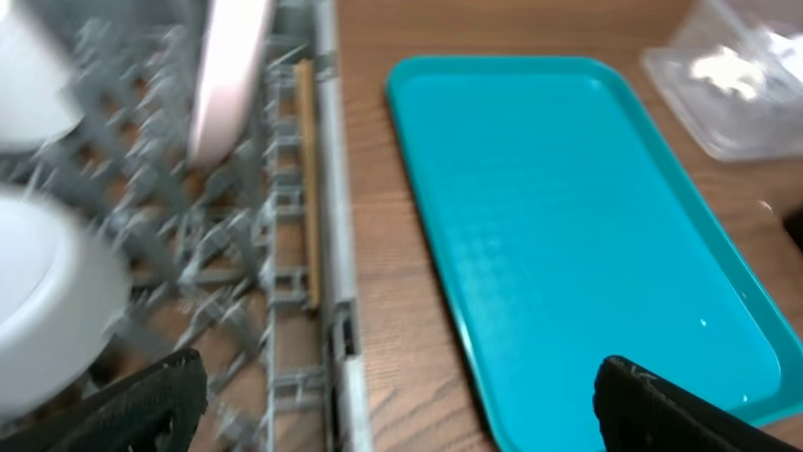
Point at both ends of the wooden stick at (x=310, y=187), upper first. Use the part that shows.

(x=303, y=59) and (x=316, y=308)

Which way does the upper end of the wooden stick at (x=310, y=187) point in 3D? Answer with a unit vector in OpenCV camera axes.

x=-0.16, y=-0.85, z=0.51

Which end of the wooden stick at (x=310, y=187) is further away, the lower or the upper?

upper

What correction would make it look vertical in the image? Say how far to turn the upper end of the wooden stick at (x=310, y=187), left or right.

turn it right by 3 degrees

